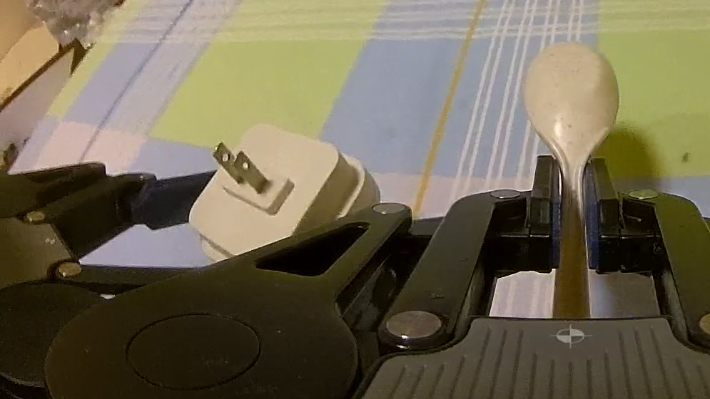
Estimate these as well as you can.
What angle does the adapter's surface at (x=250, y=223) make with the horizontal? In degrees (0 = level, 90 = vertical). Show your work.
Normal (right, down, forward): (-0.45, -0.49, -0.75)
Up: (-0.41, -0.49, -0.77)
Result: 3 degrees
